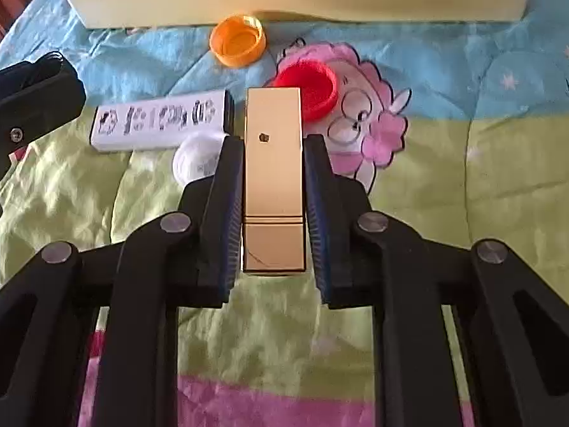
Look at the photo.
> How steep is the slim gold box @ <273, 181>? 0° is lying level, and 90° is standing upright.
5°
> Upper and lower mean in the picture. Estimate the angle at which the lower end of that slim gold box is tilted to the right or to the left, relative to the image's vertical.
0°
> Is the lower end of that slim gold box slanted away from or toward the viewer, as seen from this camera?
toward
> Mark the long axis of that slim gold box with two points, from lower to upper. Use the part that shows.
<274, 274> and <273, 87>
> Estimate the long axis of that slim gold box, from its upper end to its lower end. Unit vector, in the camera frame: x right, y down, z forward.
(0.02, 0.97, -0.25)
